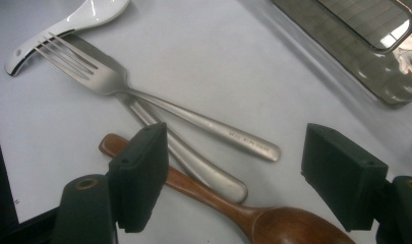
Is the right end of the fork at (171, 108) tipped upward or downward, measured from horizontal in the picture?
down
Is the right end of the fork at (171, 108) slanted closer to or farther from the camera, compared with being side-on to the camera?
closer
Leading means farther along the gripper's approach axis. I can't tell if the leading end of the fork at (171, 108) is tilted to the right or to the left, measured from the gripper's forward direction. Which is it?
left
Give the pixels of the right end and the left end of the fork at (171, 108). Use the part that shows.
(280, 155) and (34, 49)
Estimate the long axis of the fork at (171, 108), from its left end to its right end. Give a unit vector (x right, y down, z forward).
[0.90, 0.39, -0.19]
